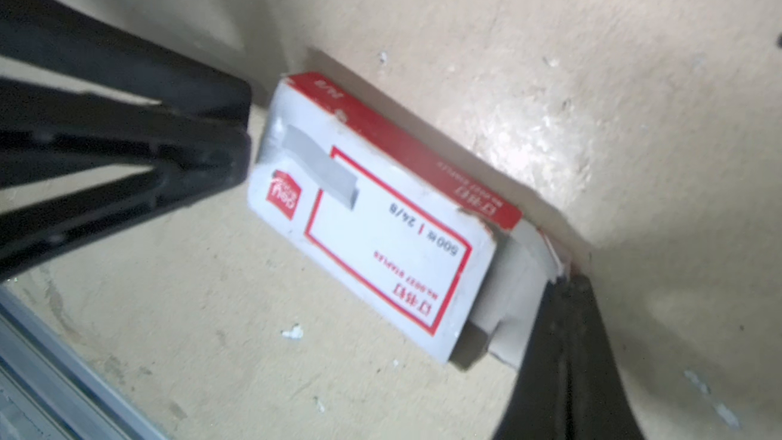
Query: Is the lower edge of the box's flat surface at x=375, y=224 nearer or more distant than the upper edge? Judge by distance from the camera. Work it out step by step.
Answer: Normal (right, down, forward): x=-0.62, y=0.38, z=-0.69
Result: more distant
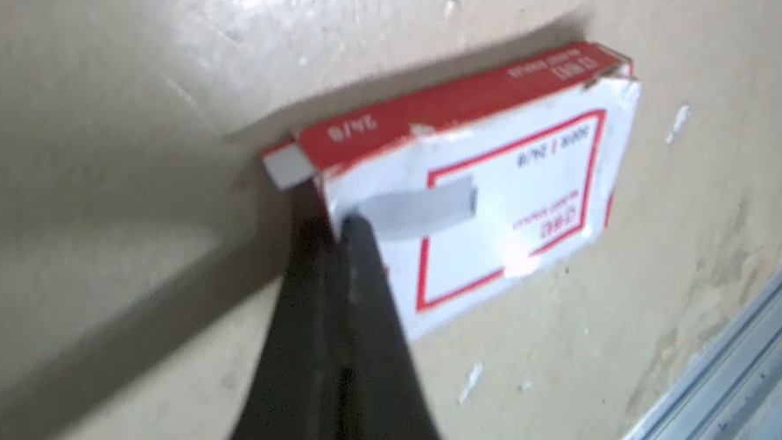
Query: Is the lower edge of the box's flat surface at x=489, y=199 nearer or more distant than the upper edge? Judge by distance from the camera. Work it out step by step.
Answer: Normal (right, down, forward): x=0.55, y=0.56, z=-0.62
Result: more distant
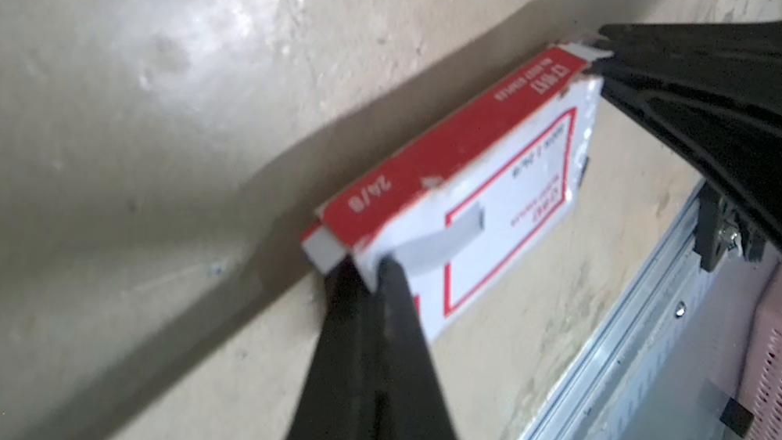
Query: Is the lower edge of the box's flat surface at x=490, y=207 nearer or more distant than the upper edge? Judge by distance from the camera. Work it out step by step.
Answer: Normal (right, down, forward): x=0.65, y=0.52, z=-0.56
Result: more distant
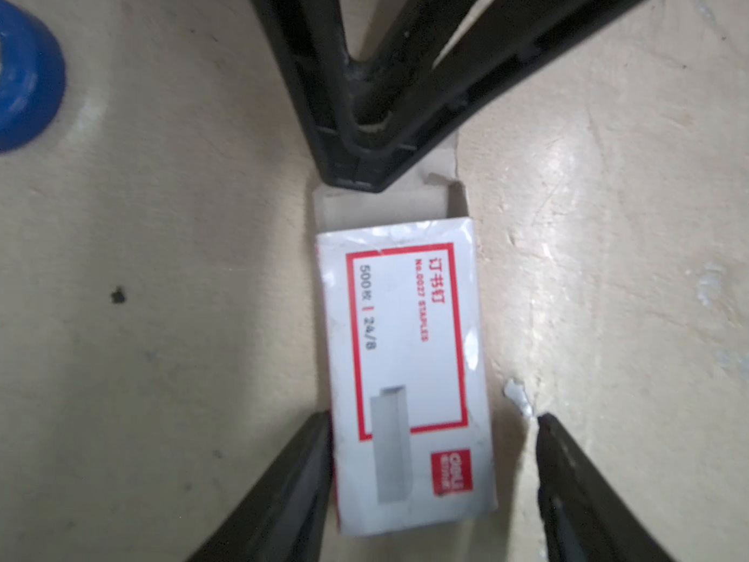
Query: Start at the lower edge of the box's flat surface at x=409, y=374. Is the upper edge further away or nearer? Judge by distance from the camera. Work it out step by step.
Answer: Normal (right, down, forward): x=-0.07, y=0.11, z=-0.99
Result: nearer
